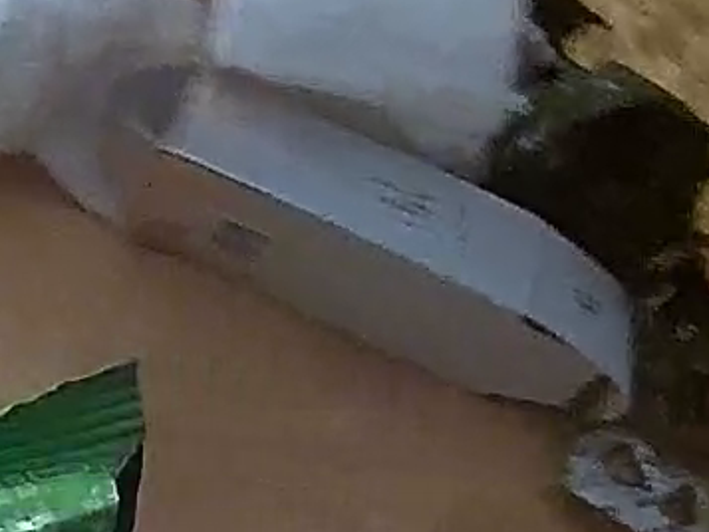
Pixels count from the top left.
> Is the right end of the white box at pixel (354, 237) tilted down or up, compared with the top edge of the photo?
down
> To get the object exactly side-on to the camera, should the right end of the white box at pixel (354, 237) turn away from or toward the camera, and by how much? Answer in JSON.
{"turn": "toward", "degrees": 5}
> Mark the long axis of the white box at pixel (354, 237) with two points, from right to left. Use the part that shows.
(635, 380) and (63, 103)
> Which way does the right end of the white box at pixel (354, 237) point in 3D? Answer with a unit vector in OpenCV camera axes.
[0.90, 0.42, 0.09]
